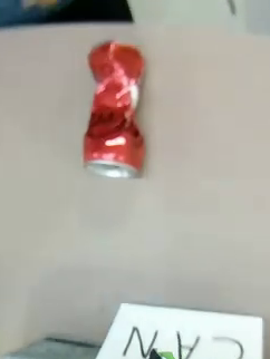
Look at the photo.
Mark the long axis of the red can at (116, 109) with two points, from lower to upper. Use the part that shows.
(113, 176) and (117, 41)
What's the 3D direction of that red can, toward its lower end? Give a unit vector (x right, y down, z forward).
(-0.06, 0.96, -0.26)
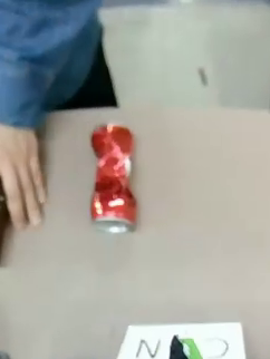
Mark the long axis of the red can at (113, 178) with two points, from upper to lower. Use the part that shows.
(112, 124) and (113, 232)
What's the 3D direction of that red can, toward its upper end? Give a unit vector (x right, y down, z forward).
(-0.02, -0.91, 0.41)
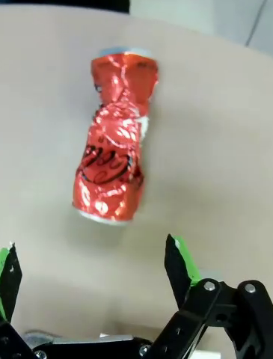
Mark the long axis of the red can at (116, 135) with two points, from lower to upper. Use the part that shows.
(101, 222) and (130, 48)
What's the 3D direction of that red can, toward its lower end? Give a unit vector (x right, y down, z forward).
(-0.18, 0.98, 0.07)
